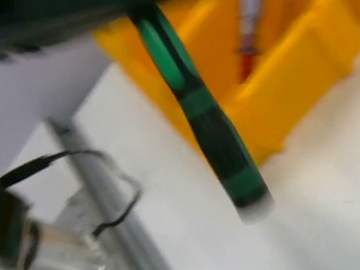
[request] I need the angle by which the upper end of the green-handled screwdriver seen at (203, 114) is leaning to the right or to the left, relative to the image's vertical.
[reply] to the left by 30 degrees
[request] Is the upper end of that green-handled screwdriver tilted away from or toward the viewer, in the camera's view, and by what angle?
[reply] toward the viewer by 6 degrees
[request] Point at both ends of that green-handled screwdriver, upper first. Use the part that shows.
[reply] (140, 5) and (257, 207)
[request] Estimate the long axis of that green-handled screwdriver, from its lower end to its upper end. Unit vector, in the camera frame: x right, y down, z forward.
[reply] [-0.53, -0.84, -0.12]
